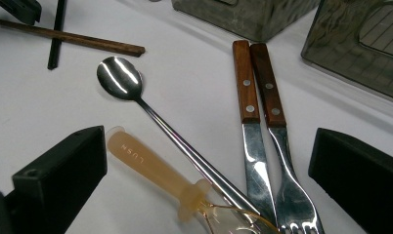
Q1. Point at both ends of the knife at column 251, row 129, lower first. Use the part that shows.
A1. column 264, row 224 and column 239, row 40

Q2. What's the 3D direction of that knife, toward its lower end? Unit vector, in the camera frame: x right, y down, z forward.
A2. x=-0.03, y=0.83, z=-0.56

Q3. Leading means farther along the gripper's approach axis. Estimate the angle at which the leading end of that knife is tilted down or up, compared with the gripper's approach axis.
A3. 38° up

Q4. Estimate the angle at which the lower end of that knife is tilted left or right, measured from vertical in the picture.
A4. 8° right

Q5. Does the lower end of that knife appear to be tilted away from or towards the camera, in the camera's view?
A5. towards the camera

